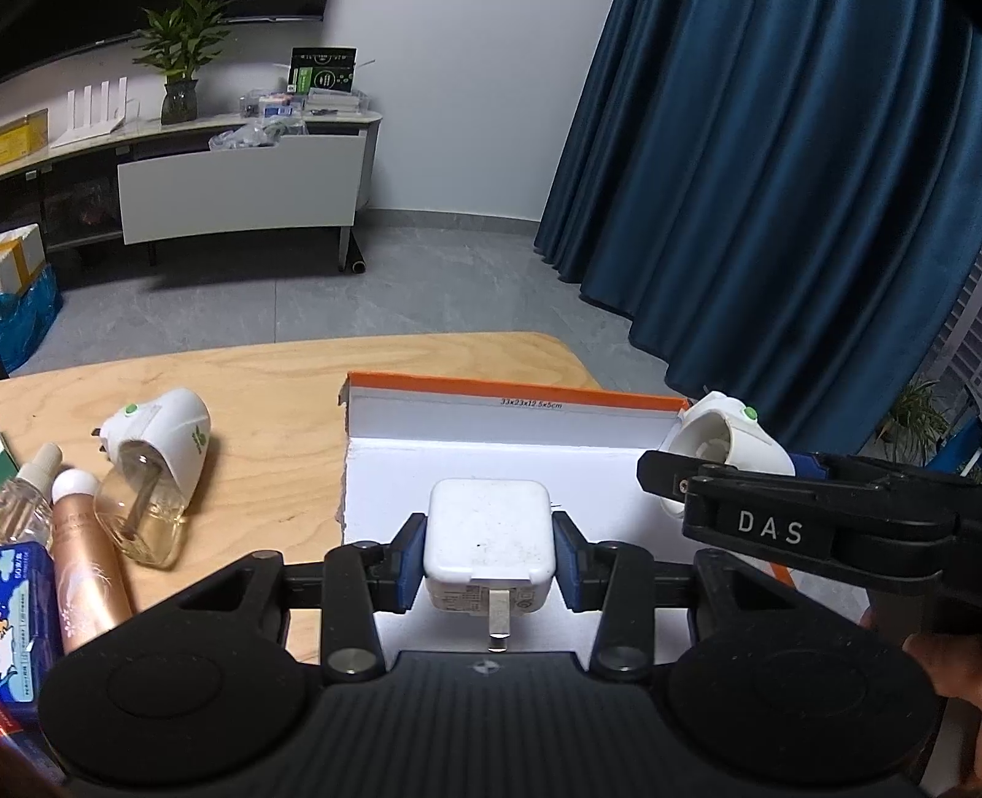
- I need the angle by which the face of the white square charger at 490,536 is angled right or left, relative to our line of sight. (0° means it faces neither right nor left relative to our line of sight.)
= 4° left.
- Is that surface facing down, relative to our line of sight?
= No.
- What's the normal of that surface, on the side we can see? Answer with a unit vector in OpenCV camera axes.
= (-0.05, -0.81, -0.58)
